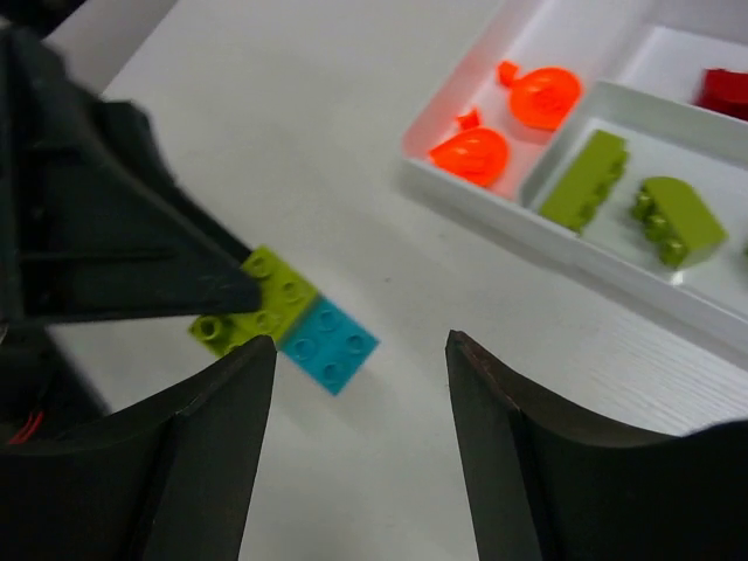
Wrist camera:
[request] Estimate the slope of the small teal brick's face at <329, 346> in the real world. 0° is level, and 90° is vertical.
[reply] 34 degrees.
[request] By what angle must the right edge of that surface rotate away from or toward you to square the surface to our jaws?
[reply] Turn it 7 degrees toward me.
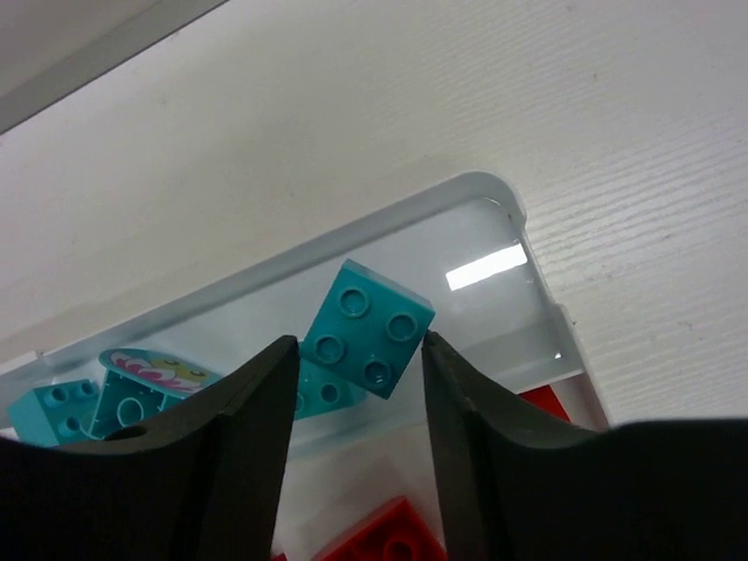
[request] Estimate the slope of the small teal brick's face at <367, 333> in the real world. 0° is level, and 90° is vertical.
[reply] 15 degrees.
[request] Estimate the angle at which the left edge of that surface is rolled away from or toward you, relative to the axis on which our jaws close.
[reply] 5 degrees away.
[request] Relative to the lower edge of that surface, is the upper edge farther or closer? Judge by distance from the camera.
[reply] Closer.
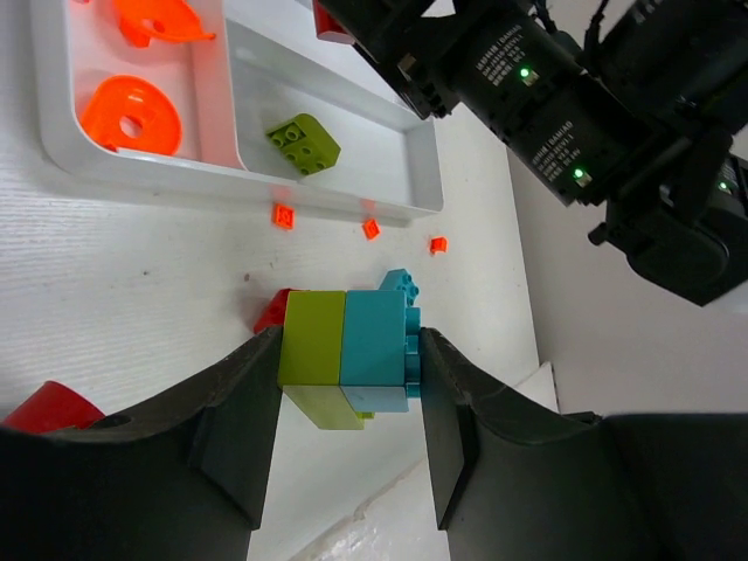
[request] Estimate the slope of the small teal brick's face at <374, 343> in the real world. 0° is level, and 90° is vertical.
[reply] 60 degrees.
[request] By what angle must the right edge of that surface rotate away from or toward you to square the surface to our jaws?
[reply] Turn it 4 degrees away from me.
